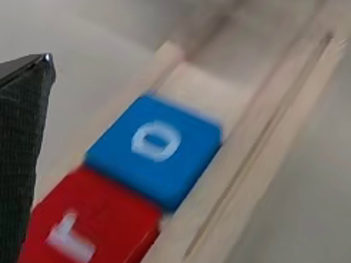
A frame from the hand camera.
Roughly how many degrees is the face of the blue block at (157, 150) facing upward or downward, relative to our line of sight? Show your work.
Normal (right, down, forward): x=-0.01, y=-0.67, z=-0.75
Result: Upward by 40°.
